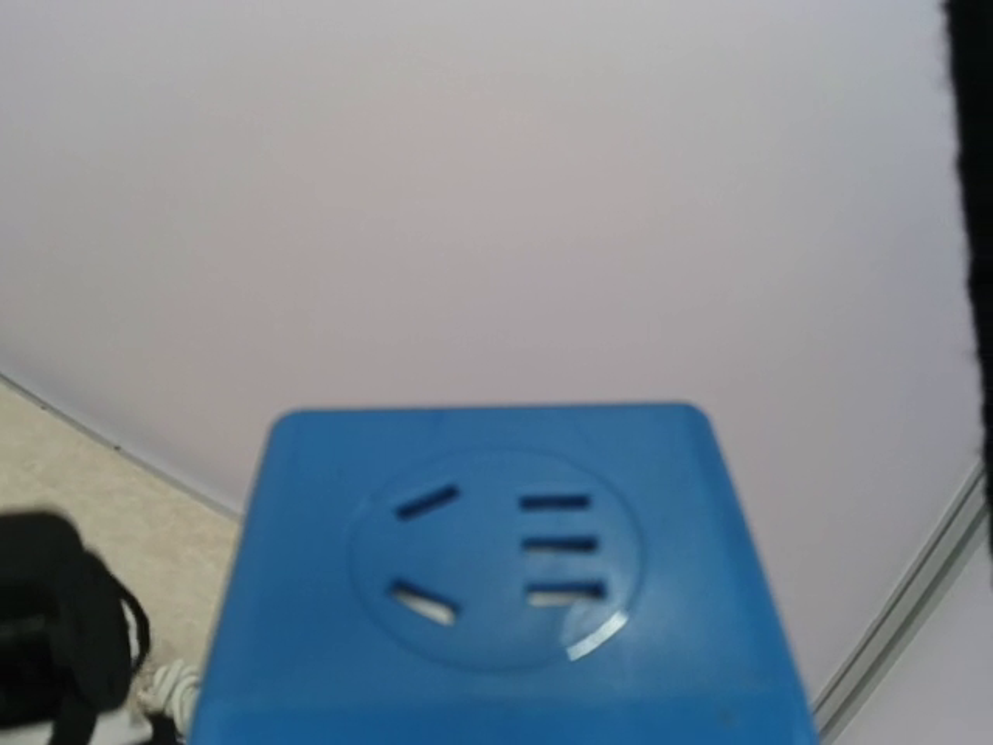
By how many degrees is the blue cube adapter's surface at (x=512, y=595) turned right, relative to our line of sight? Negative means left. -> 2
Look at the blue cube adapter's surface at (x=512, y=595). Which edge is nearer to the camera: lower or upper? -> Lower.
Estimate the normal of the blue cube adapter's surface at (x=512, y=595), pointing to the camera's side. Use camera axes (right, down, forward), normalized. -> x=0.01, y=-0.78, z=-0.62
